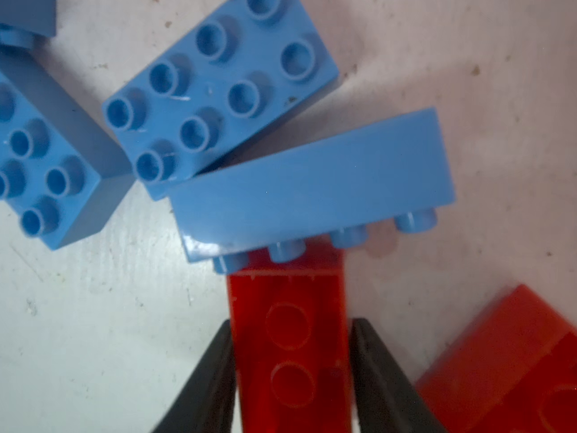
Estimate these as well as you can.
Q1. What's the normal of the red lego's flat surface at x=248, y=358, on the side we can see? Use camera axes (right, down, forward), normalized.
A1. (-0.02, 0.20, -0.98)

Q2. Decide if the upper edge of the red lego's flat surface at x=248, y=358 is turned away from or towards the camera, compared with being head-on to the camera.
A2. Towards

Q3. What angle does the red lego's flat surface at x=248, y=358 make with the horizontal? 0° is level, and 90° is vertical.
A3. 11°

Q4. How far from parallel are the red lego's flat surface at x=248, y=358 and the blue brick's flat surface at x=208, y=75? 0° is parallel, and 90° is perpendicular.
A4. 11°

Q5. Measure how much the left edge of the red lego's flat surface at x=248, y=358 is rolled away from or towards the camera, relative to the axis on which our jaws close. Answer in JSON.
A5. {"direction": "away", "degrees": 1}

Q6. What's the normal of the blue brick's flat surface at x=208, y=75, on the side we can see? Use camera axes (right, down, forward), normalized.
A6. (-0.20, 0.26, -0.94)

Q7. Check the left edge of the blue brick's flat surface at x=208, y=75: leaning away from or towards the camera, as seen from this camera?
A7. Away

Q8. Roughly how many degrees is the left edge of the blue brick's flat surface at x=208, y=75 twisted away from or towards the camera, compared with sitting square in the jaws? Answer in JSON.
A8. {"direction": "away", "degrees": 11}

